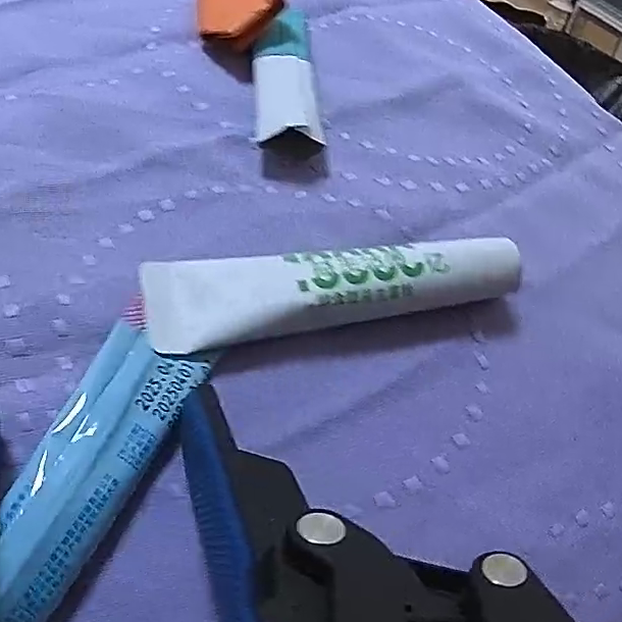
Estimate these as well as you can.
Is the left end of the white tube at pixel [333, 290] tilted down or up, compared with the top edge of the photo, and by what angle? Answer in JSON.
{"direction": "down", "degrees": 8}

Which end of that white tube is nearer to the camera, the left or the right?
The left end.

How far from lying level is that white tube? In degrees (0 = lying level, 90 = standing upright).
5 degrees.

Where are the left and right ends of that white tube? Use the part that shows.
[143, 316] and [520, 260]

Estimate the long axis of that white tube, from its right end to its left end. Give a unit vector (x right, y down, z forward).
[-0.95, 0.13, -0.28]

